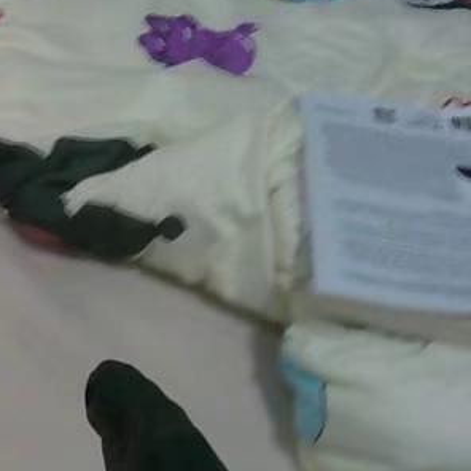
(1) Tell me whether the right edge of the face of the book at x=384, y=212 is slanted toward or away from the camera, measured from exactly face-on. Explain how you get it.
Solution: Normal (right, down, forward): [0.28, -0.70, -0.66]
Result: away
